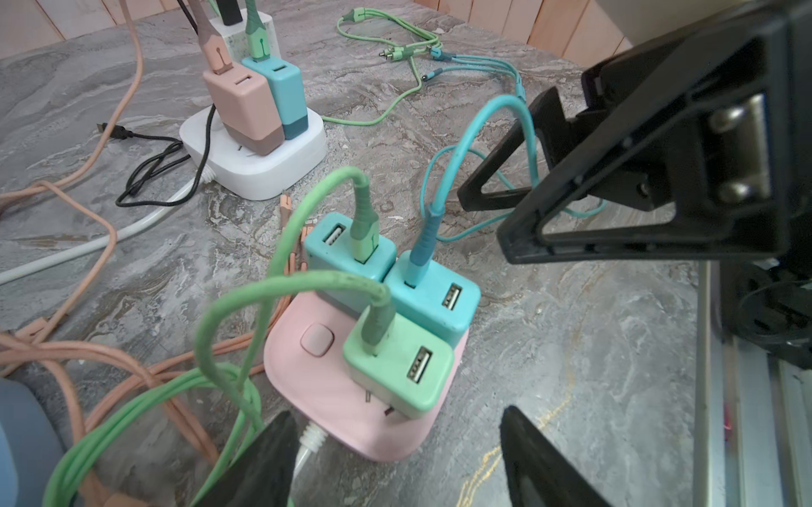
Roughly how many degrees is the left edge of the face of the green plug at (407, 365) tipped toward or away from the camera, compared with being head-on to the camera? 5° toward
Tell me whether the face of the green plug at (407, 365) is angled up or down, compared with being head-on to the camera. up
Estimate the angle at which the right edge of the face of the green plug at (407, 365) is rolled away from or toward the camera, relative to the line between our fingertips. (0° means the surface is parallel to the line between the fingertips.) 3° away
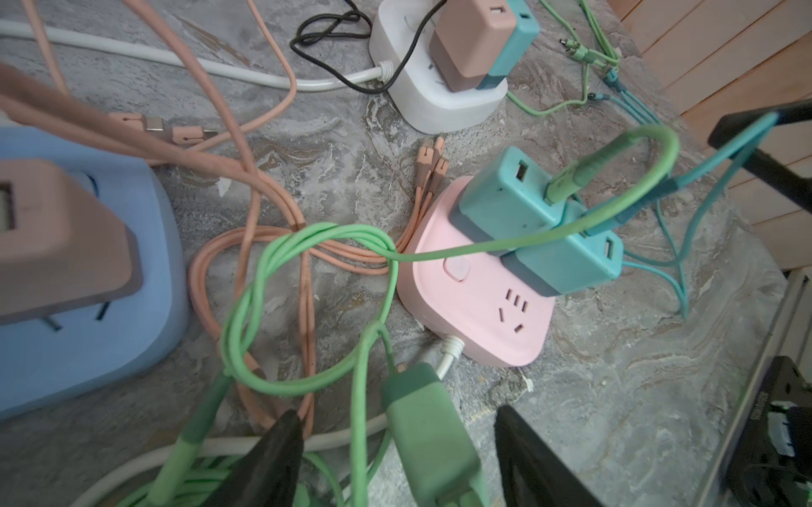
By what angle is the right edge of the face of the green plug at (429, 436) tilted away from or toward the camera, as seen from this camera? 5° toward
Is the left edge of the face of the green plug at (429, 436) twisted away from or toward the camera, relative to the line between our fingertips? away
